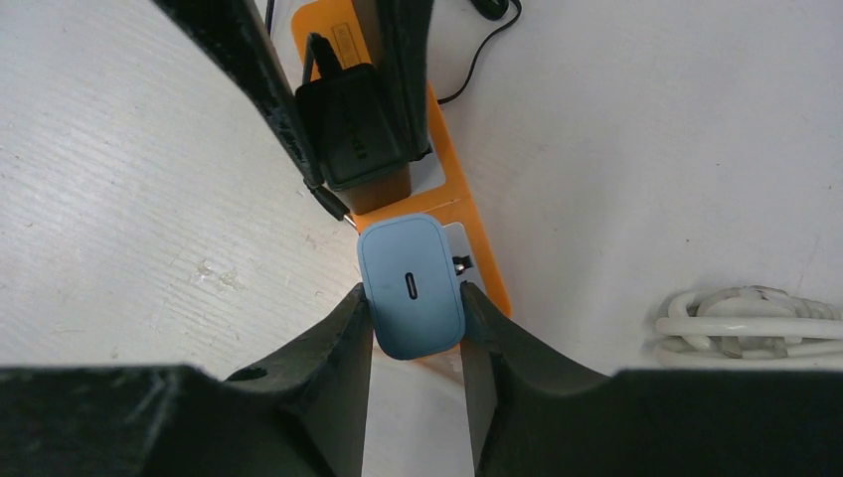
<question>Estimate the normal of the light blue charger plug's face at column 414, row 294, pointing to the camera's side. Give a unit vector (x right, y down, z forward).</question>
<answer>(0.03, -0.01, -1.00)</answer>
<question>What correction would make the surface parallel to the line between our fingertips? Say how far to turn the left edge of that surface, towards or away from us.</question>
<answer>turn it away from us by 2 deg</answer>
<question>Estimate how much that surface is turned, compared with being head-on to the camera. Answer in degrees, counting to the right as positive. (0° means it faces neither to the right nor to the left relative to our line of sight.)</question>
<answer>1</answer>
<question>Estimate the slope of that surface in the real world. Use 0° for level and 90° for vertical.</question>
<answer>7 deg</answer>
